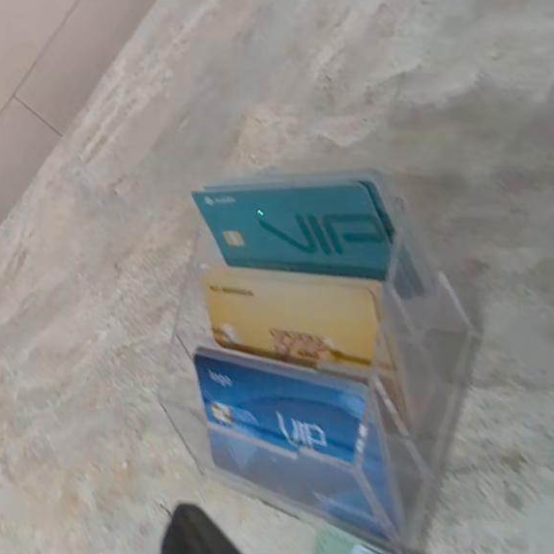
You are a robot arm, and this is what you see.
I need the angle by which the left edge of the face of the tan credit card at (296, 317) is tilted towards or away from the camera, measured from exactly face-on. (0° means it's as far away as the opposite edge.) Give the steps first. Normal (right, down, forward): (-0.60, 0.32, -0.74)
Result: 39° away
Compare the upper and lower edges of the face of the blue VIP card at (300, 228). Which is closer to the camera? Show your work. Normal (right, down, forward): (-0.53, 0.56, -0.64)
Result: Upper
